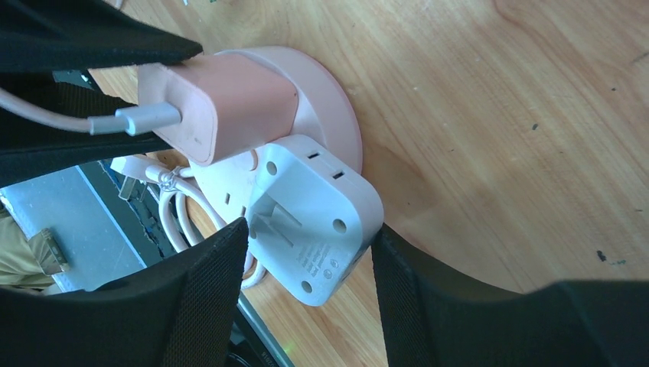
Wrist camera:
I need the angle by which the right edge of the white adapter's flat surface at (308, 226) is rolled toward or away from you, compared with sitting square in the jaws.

35 deg toward me.

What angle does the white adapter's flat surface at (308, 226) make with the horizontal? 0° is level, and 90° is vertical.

3 deg.

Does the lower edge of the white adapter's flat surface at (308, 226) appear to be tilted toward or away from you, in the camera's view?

Away from me.

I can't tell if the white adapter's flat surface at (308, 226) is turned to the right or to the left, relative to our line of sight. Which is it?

To the left.

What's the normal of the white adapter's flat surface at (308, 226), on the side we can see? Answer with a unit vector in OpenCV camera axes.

(-0.57, 0.30, -0.76)

